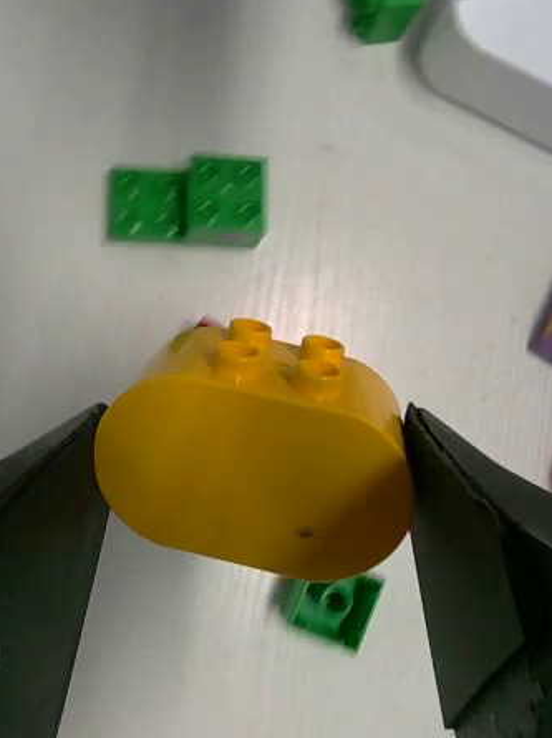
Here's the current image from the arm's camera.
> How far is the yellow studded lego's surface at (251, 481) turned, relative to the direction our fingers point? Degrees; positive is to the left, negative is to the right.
4
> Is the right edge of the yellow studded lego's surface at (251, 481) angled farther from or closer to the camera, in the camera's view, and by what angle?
7 degrees closer to the camera
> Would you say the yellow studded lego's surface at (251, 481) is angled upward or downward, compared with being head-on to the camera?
Downward
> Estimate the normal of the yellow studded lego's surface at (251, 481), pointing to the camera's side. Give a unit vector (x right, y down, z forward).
(-0.08, 0.37, -0.92)
